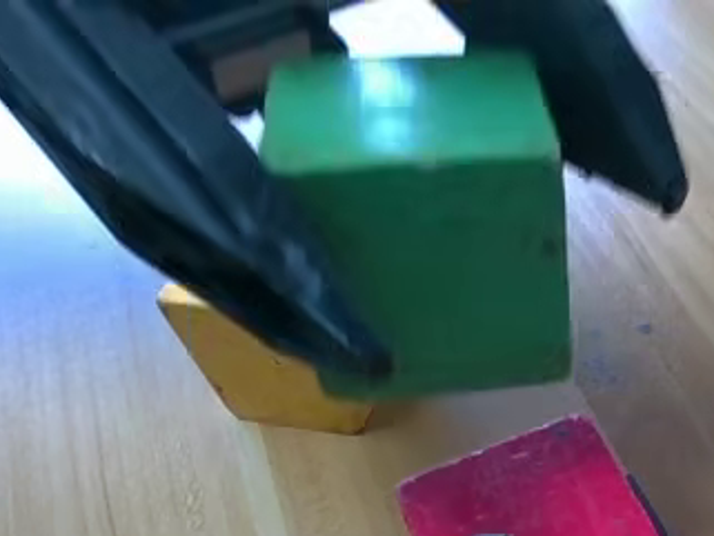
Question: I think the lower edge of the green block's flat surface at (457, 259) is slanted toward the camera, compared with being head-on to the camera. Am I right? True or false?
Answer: false

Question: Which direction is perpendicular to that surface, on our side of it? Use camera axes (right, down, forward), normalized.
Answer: (-0.03, 0.49, -0.87)

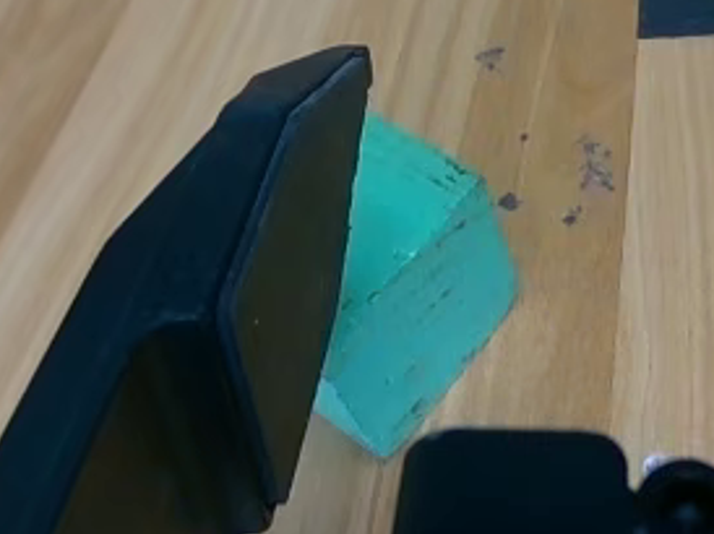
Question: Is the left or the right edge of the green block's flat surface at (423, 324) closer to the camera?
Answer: the left edge

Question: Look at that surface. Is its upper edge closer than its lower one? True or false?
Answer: true

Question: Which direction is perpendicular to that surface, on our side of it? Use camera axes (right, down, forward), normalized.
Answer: (0.70, 0.45, -0.56)

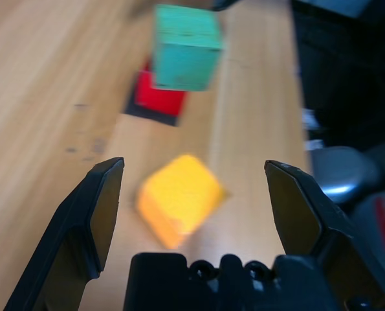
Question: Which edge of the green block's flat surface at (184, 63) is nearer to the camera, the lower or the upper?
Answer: the upper edge

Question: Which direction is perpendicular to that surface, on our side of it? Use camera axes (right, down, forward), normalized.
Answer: (0.10, 0.87, -0.48)

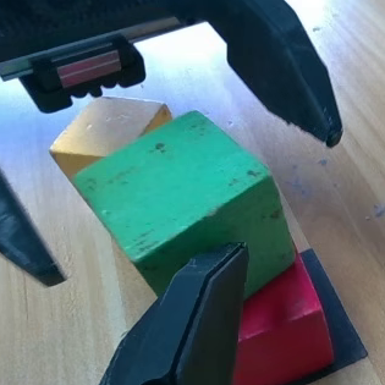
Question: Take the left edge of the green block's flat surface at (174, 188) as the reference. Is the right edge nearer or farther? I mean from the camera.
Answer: nearer

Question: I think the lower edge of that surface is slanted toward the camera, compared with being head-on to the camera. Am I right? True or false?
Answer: true

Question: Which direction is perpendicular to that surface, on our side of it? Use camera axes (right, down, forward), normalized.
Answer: (-0.29, -0.70, -0.66)

